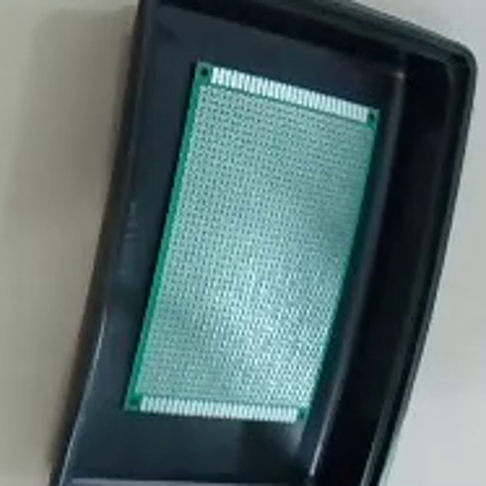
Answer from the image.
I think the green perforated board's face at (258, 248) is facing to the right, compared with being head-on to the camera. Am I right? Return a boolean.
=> True
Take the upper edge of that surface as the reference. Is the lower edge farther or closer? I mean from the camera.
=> Farther.
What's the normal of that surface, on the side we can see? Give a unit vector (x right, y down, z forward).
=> x=0.51, y=0.22, z=-0.83
